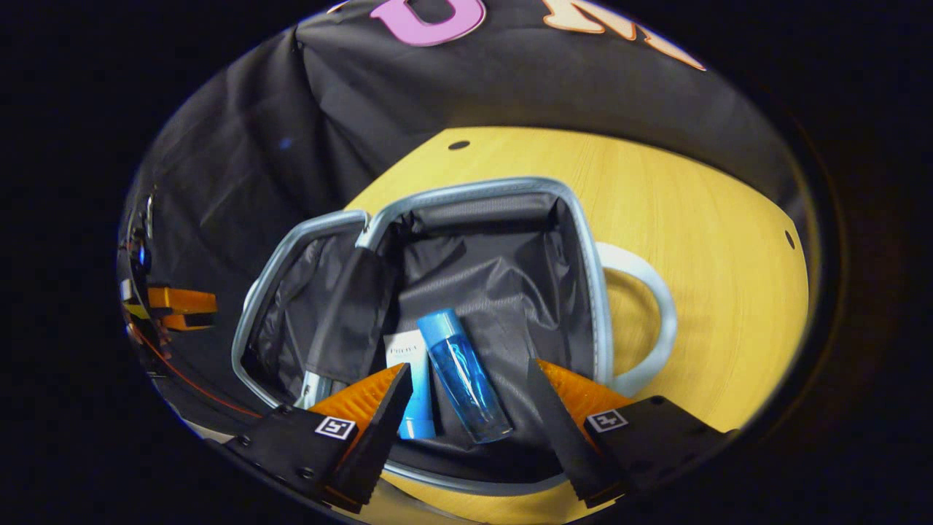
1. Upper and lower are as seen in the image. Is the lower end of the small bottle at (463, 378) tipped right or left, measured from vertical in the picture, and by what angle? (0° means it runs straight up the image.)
Right by 25 deg.
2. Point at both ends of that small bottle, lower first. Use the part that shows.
(495, 441) and (434, 312)
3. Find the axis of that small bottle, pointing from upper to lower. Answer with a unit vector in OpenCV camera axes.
[0.36, 0.83, -0.43]
